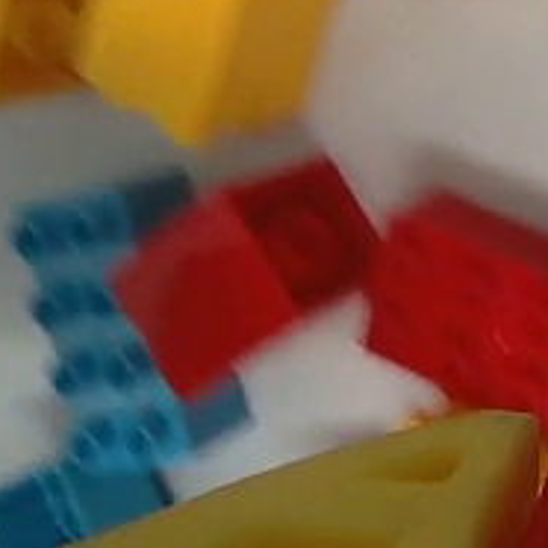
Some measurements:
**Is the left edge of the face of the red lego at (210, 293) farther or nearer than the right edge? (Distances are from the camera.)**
farther

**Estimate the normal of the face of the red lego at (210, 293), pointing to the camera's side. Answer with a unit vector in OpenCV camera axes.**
(-0.64, 0.29, -0.71)

